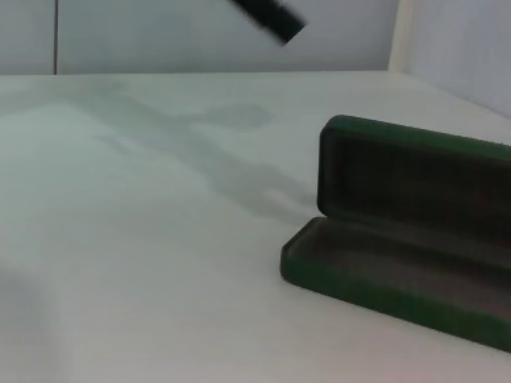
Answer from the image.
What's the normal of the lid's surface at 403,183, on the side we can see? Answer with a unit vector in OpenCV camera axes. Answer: (-0.29, 0.45, -0.84)
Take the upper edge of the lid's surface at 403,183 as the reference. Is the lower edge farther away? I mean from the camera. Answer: yes
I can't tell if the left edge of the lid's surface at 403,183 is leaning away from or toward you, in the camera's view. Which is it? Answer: away
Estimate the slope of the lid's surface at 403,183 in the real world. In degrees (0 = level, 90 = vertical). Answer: 83°
